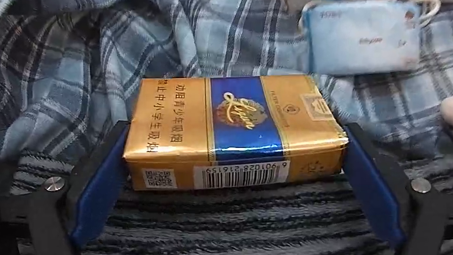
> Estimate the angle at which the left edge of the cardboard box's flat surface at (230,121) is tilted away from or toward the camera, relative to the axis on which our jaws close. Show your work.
Normal (right, down, forward): (0.02, -0.72, -0.69)
Line between the fingertips: (1.00, 0.01, -0.01)
Result: toward the camera by 1 deg
